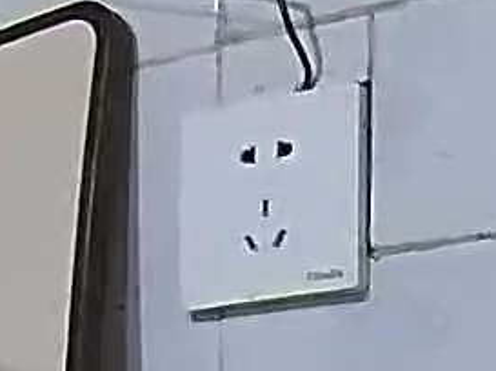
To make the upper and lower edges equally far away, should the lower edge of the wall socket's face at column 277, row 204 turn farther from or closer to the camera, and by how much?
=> Turn it 11° farther from the camera
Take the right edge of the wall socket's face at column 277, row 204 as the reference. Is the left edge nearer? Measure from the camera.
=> No
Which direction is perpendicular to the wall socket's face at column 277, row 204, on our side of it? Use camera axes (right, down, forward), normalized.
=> [-0.53, -0.18, -0.83]
